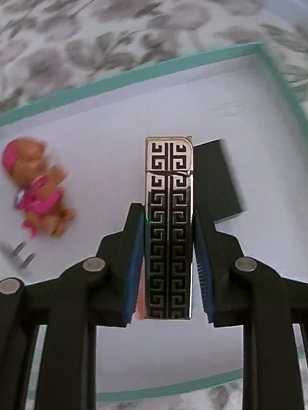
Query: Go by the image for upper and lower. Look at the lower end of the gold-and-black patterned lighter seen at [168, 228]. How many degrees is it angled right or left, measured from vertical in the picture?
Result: left by 1°
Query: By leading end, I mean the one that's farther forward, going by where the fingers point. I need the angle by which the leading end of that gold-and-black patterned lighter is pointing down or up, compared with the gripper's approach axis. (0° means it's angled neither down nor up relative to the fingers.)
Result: up by 64°
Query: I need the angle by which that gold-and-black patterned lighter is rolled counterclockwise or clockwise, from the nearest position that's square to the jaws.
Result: clockwise by 1°
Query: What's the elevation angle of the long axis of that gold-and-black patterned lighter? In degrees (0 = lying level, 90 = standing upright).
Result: 15°
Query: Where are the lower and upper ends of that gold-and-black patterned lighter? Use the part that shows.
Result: [167, 318] and [169, 136]
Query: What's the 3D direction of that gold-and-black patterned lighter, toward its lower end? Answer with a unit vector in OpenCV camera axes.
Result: x=-0.02, y=1.00, z=0.05
